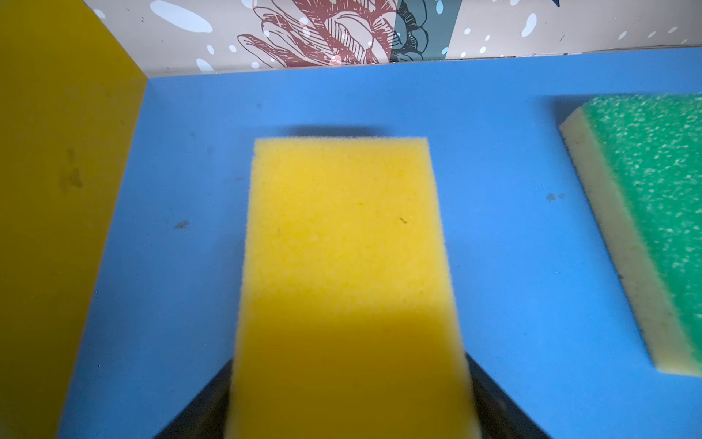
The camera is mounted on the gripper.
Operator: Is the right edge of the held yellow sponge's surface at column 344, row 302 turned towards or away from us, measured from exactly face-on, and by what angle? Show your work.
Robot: Normal (right, down, forward): [0.04, -0.35, -0.94]
Result: 1° away
